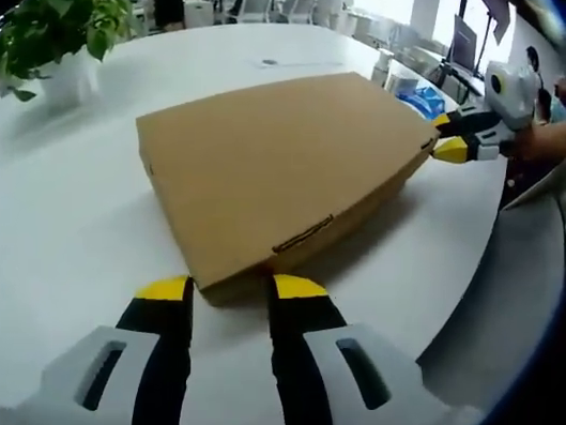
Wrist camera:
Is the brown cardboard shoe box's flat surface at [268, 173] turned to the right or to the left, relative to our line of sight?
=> Right.
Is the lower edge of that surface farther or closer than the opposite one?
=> Closer.
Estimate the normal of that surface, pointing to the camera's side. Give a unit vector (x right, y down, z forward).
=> (0.17, -0.53, -0.83)
